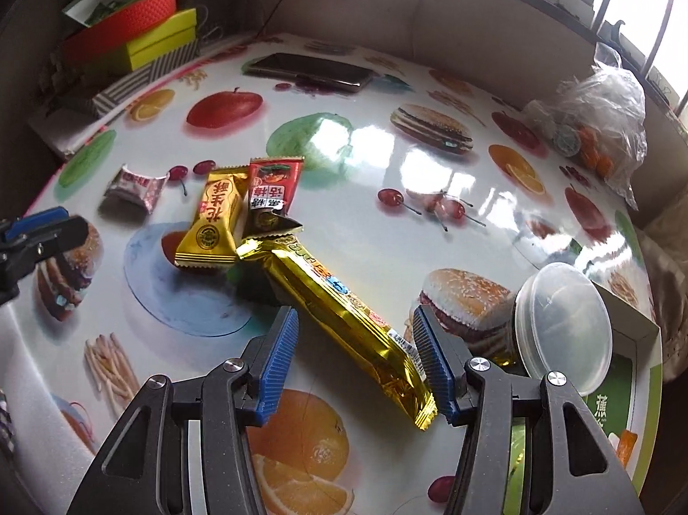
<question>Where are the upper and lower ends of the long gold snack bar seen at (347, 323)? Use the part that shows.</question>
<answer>(259, 226) and (442, 412)</answer>
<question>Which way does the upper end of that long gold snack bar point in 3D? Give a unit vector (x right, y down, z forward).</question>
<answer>x=-0.68, y=-0.65, z=0.35</answer>
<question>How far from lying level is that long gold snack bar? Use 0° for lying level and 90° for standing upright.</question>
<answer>3°.</answer>
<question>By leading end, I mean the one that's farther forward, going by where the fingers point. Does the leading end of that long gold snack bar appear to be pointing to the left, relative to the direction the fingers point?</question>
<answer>Yes.</answer>
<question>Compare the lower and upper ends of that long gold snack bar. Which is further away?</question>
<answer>Upper.</answer>
